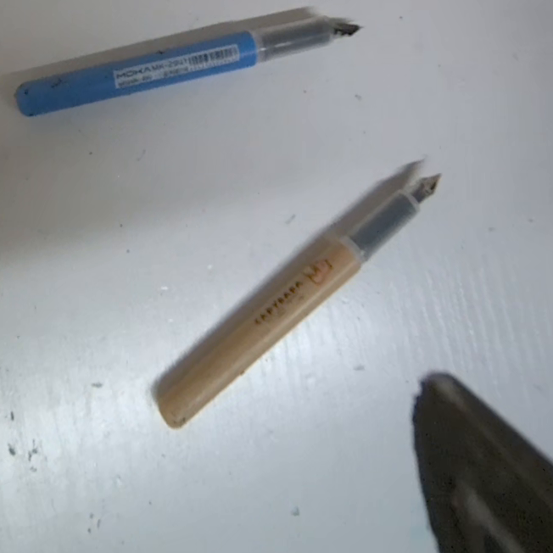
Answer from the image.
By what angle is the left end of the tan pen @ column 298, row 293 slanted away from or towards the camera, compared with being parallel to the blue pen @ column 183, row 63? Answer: 9 degrees away from the camera
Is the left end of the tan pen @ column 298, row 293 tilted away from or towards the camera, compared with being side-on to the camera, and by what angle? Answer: 13 degrees towards the camera
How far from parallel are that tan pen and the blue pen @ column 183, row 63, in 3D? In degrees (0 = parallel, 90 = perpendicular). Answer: 20 degrees
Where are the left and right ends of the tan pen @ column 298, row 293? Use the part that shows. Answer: column 159, row 411 and column 436, row 174
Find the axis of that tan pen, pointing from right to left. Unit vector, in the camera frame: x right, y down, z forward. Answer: (-0.77, 0.61, -0.20)
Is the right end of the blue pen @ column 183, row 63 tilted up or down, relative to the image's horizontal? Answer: up
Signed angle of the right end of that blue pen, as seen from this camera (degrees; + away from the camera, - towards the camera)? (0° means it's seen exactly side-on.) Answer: 19
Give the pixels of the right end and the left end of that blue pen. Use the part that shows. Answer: column 357, row 20 and column 16, row 103
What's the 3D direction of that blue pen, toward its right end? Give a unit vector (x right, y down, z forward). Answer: (0.89, -0.31, 0.35)
